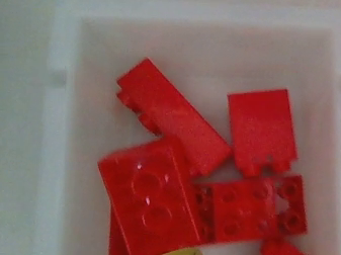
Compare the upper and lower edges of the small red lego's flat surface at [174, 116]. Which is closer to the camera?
lower
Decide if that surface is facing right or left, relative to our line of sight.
left
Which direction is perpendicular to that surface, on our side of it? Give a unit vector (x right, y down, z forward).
[-0.16, -0.11, -0.98]
